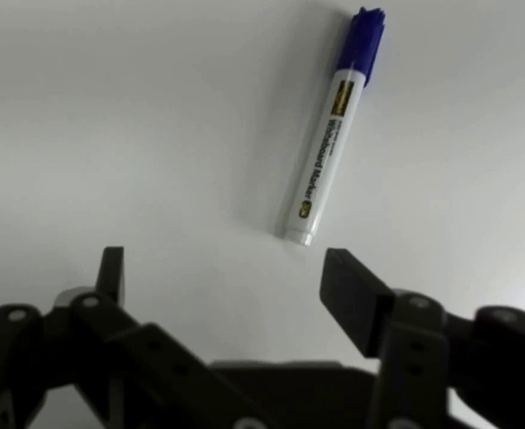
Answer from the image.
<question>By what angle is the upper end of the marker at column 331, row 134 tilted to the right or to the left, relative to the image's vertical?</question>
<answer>18° right</answer>
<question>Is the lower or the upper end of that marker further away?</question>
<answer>Upper</answer>
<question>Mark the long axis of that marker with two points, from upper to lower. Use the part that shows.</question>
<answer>column 373, row 8 and column 295, row 242</answer>
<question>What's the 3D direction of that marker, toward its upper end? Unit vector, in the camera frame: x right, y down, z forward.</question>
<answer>(0.31, -0.94, 0.12)</answer>
